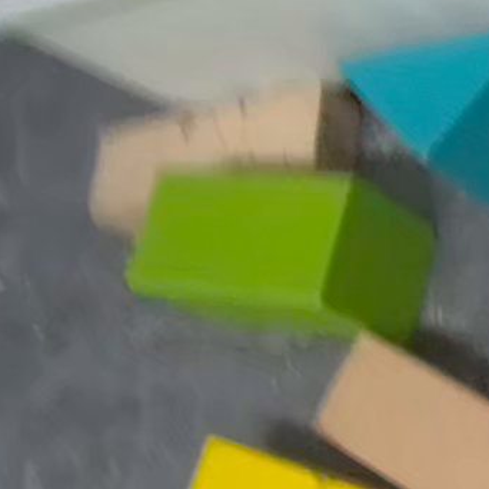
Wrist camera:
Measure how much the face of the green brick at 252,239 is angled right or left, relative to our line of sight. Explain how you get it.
Normal (right, down, forward): x=-0.71, y=-0.34, z=-0.62
Result: 49° left

